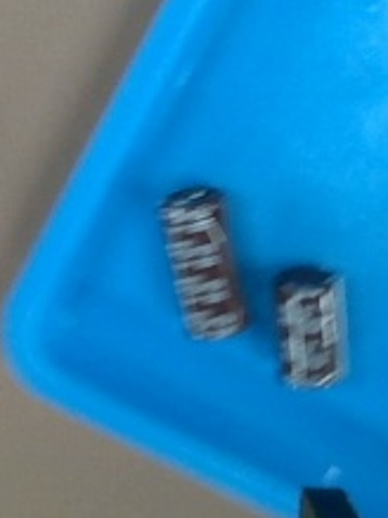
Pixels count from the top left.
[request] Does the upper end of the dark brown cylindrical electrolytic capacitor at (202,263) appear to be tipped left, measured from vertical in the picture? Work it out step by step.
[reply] Ends: upper (187,189); lower (218,339)
Result: Yes.
